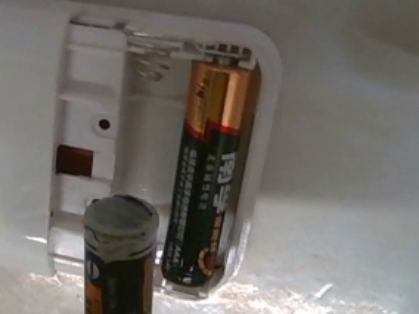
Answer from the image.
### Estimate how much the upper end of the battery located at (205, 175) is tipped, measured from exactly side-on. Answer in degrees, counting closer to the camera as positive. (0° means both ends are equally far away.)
21

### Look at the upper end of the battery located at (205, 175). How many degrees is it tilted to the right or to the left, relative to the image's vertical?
right by 9 deg

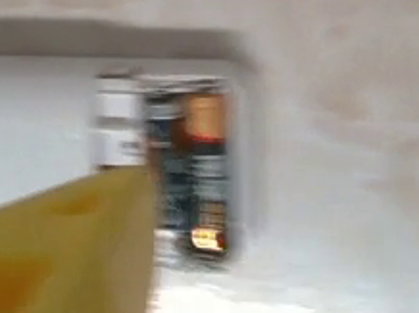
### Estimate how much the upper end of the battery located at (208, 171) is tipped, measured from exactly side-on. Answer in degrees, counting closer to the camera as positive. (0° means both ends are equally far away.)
22

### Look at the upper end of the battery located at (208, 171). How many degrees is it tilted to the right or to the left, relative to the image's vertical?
left by 1 deg

